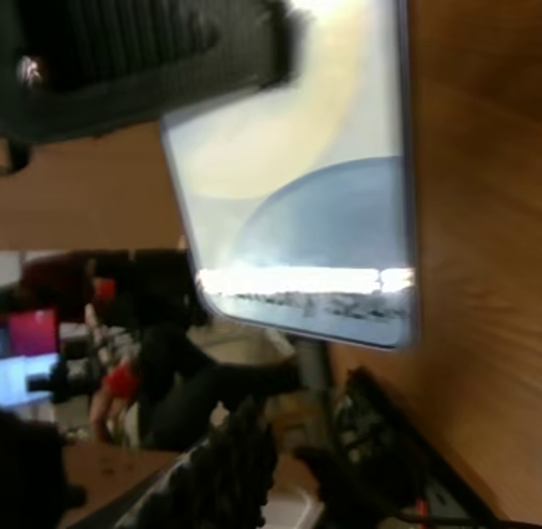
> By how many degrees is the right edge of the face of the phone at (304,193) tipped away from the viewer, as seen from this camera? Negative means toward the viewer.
-36
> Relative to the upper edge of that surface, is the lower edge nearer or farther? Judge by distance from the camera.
farther
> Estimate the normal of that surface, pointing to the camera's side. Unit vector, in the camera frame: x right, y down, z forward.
x=-0.59, y=0.45, z=-0.67
